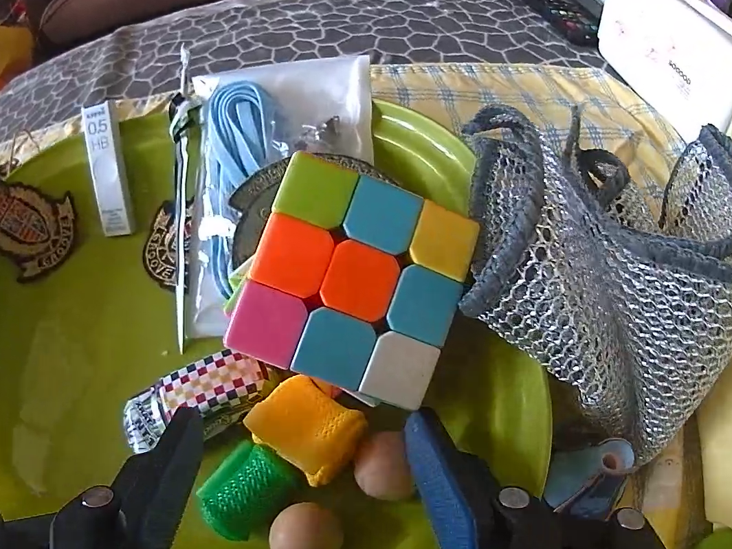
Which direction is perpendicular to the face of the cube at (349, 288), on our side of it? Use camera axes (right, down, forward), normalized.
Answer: x=0.19, y=-0.07, z=-0.98
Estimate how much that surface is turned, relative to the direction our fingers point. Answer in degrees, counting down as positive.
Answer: -15
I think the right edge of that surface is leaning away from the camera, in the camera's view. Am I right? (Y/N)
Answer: Y
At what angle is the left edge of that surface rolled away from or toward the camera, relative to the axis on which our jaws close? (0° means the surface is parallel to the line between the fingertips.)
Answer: 2° toward
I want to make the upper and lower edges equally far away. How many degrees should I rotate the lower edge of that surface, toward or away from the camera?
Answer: Turn it 2° away from the camera
